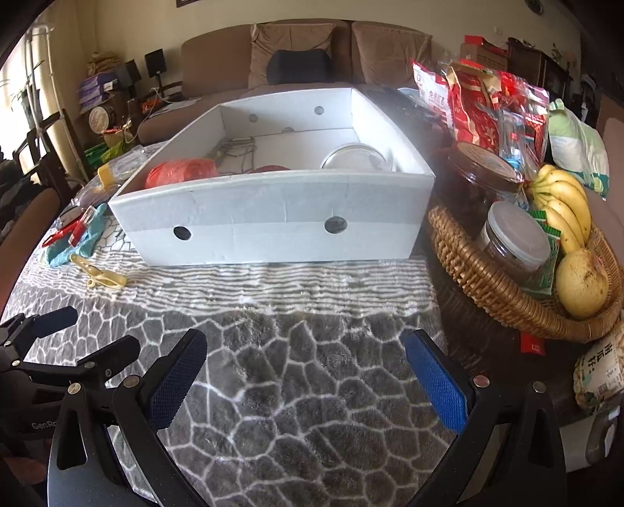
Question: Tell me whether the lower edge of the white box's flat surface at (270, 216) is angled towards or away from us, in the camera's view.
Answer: away from us

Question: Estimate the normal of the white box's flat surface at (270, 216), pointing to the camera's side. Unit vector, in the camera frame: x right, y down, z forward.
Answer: x=0.00, y=0.75, z=-0.67

